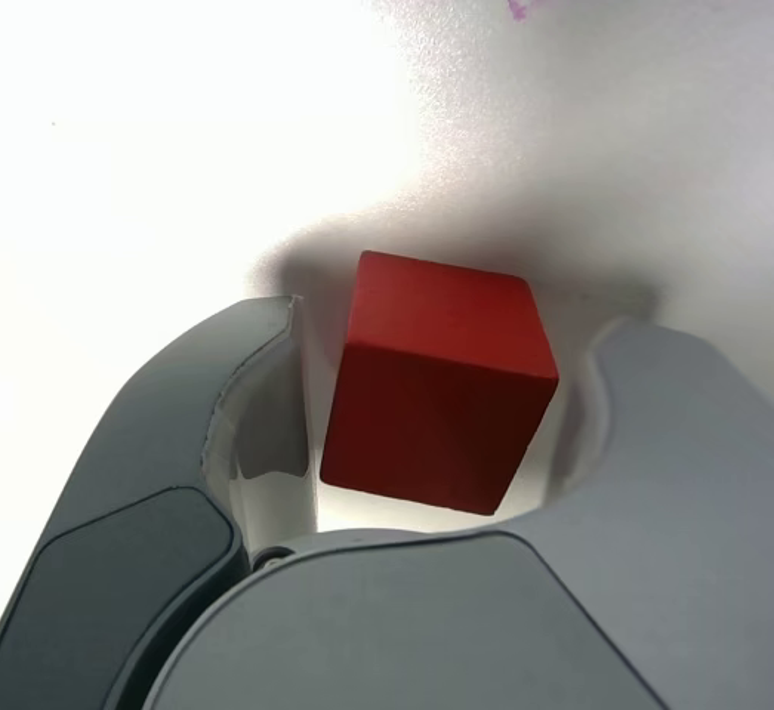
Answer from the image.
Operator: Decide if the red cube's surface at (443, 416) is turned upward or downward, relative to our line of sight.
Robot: down
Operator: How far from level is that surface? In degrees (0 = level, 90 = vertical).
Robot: 6°
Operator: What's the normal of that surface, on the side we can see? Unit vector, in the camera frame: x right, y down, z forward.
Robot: x=-0.02, y=0.47, z=-0.88
